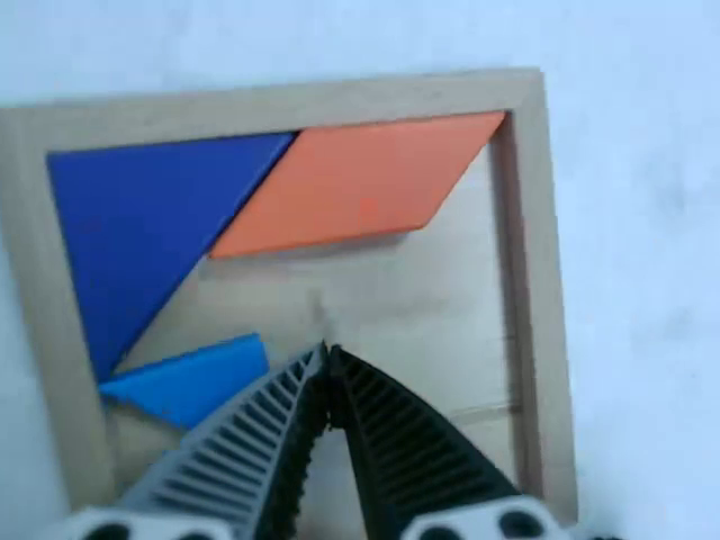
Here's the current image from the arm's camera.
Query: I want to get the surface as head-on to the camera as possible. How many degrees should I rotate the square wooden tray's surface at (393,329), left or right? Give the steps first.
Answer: Normal (right, down, forward): (0.21, 0.05, -0.98)
Result: Turn it left by 16 degrees
